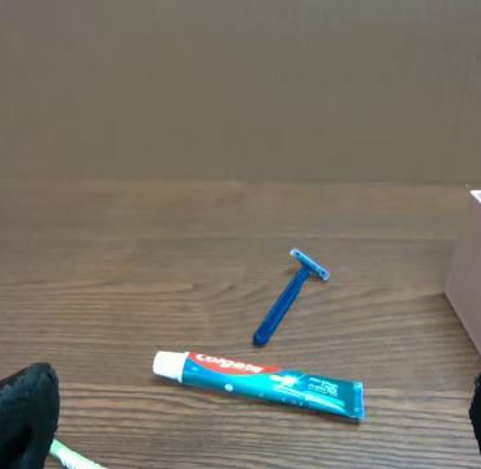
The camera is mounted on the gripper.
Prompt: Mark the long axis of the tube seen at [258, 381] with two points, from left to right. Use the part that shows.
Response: [154, 360] and [364, 403]

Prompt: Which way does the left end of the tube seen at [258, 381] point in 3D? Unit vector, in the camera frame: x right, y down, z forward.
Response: x=-0.97, y=-0.15, z=0.20

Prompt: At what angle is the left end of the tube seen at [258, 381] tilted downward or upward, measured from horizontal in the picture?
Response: 11° upward

